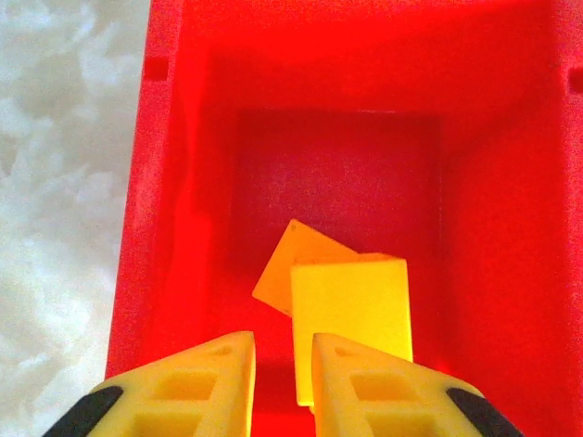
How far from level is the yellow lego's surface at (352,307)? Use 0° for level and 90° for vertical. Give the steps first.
Normal (right, down, forward): [-0.03, -0.12, -0.99]
Up: [-0.05, -0.14, -0.99]
Result: 1 deg
